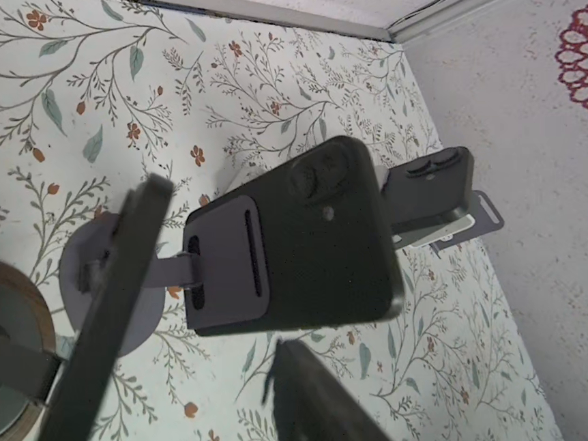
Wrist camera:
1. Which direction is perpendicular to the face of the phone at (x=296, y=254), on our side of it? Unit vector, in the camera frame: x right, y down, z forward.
[-0.72, -0.06, -0.69]
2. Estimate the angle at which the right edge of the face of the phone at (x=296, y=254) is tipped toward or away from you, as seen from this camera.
Toward by 46 deg
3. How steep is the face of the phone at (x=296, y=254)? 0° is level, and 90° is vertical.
79 deg
